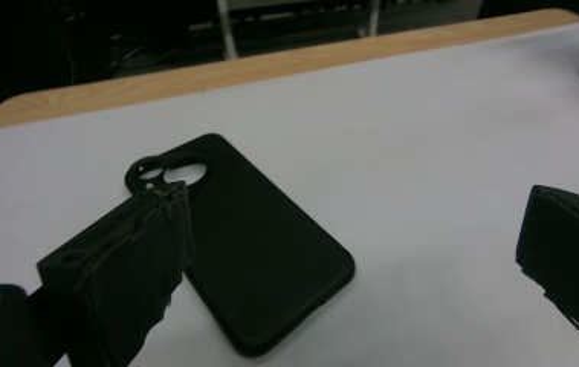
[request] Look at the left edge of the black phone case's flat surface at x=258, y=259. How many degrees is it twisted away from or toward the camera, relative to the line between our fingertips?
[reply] Toward by 1 degree
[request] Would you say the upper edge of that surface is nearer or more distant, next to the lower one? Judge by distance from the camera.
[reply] More distant
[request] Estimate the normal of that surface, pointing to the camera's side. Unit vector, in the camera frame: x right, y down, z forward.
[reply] x=-0.07, y=-0.68, z=-0.73
